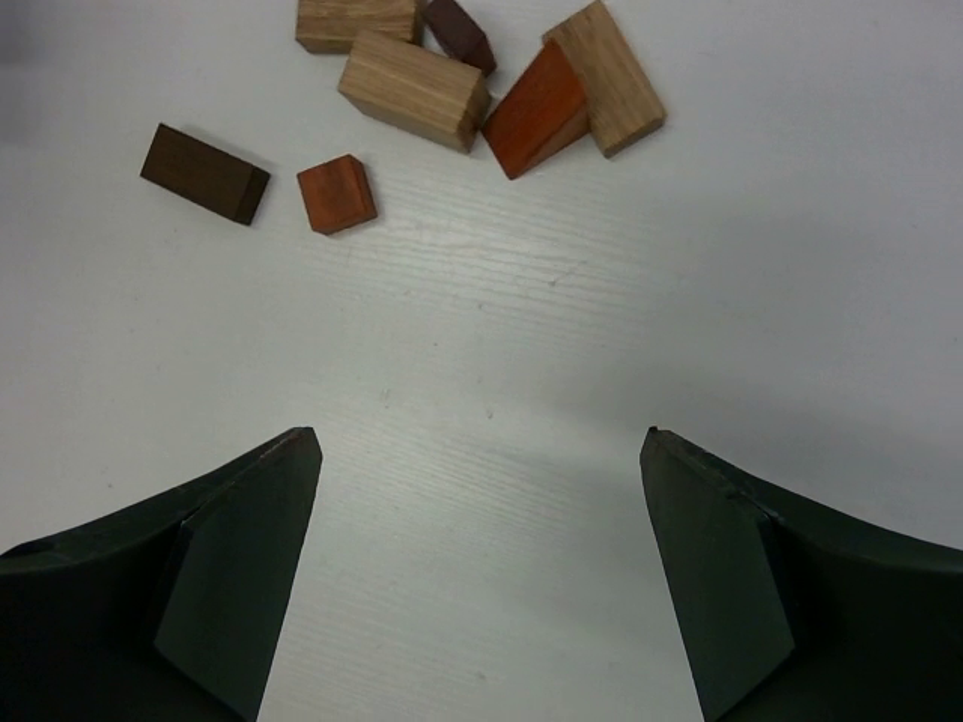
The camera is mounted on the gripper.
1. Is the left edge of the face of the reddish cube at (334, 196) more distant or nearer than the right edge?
more distant
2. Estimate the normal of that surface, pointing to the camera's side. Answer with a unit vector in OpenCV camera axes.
[-0.18, 0.10, -0.98]
